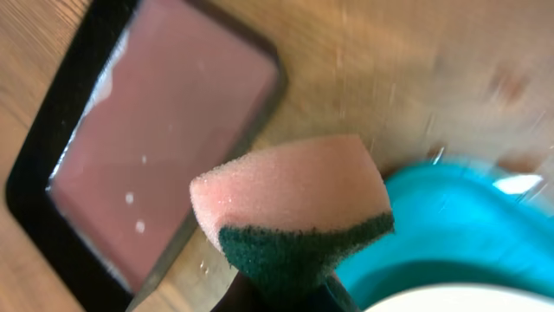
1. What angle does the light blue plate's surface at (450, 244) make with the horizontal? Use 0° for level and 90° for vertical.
2°
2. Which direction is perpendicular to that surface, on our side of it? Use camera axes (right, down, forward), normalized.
[-0.34, 0.01, -0.94]
